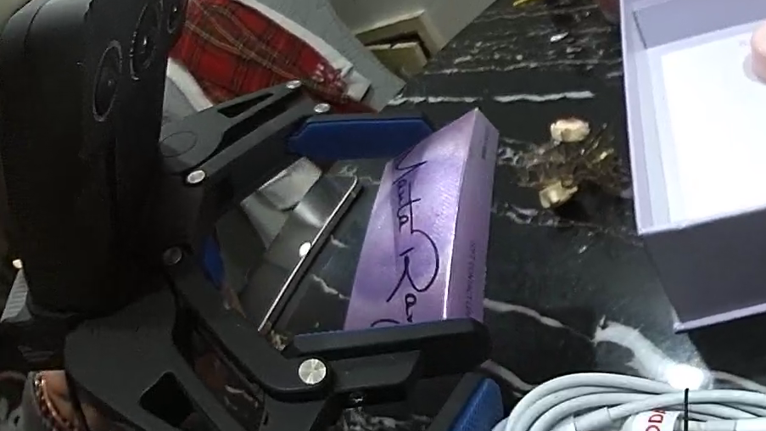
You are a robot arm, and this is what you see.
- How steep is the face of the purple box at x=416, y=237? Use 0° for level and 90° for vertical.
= 9 degrees
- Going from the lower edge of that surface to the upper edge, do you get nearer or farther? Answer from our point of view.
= farther
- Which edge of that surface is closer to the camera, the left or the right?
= right
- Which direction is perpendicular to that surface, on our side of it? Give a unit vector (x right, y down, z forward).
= [-0.71, -0.54, -0.45]
